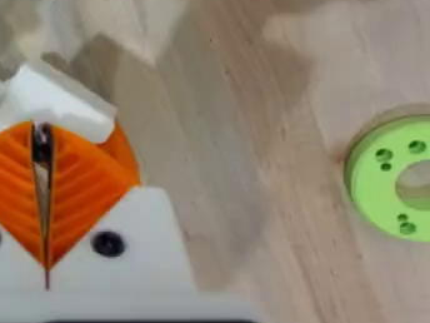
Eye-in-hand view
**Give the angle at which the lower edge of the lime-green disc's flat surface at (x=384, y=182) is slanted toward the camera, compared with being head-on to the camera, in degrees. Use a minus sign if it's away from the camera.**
-22

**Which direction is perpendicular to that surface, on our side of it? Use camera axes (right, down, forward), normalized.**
x=0.02, y=0.34, z=-0.94

